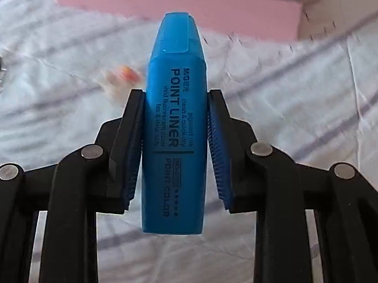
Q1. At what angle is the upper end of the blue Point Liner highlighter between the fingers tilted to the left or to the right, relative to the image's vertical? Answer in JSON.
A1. {"direction": "right", "degrees": 3}

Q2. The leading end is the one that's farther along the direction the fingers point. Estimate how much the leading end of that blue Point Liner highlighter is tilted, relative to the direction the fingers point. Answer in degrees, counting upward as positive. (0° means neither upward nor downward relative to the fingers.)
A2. 37

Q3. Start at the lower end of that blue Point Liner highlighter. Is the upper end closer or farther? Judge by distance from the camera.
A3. Farther

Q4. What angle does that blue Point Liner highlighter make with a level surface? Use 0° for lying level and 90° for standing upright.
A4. 11 deg

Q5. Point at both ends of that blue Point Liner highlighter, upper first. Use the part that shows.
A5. (x=182, y=12) and (x=169, y=234)

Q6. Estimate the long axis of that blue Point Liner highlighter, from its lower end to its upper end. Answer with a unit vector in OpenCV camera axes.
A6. [0.03, -0.97, 0.26]

